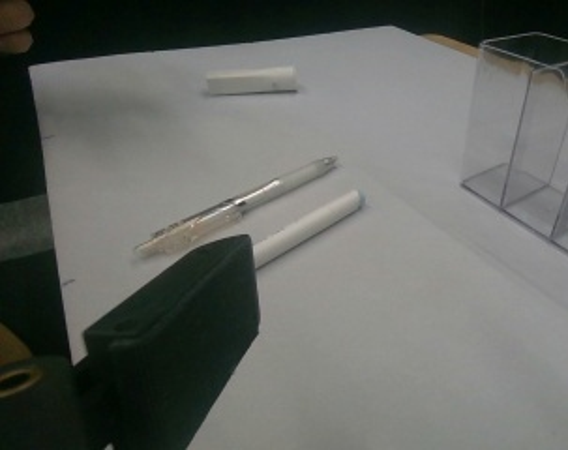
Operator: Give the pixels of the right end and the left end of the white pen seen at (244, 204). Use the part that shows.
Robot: (337, 159) and (137, 255)
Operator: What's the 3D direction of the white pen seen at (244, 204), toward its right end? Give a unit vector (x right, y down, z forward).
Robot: (0.78, -0.45, 0.43)
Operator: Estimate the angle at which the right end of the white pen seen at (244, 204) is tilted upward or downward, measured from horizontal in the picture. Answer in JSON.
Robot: {"direction": "up", "degrees": 26}
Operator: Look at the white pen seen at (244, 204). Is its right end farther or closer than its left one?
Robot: farther
